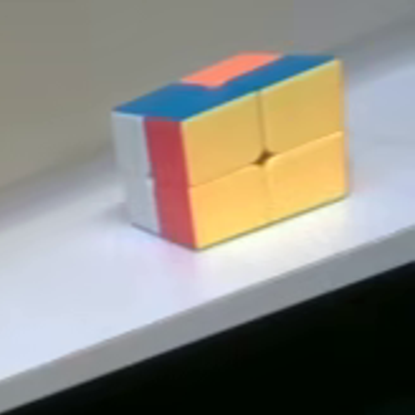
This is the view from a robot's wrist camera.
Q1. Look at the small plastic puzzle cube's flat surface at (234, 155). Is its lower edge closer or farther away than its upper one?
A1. farther away

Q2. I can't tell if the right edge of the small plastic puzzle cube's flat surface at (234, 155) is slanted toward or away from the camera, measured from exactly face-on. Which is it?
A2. away

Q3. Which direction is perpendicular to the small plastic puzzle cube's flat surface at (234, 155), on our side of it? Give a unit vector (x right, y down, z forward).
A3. [0.42, 0.22, -0.88]

